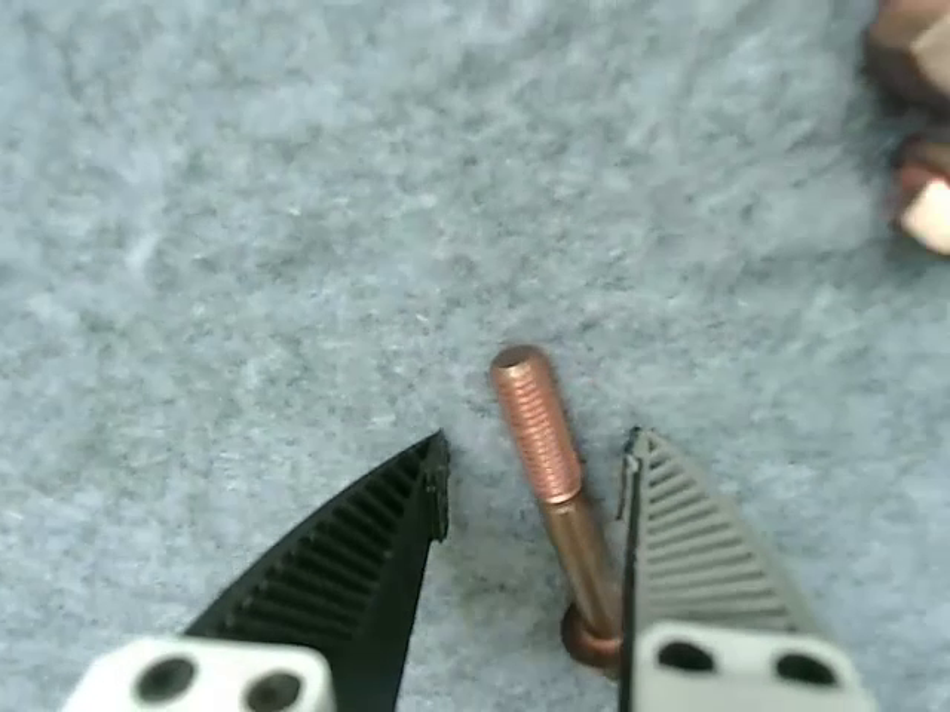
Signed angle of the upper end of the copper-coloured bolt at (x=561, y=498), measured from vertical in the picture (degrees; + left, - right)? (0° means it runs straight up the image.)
17
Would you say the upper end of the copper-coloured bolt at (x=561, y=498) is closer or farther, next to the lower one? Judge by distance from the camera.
Closer
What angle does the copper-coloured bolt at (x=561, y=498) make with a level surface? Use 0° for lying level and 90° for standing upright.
4 deg
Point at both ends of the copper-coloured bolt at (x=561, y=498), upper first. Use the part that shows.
(x=515, y=346) and (x=614, y=670)
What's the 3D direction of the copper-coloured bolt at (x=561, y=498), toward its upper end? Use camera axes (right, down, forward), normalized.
x=-0.28, y=-0.83, z=-0.47
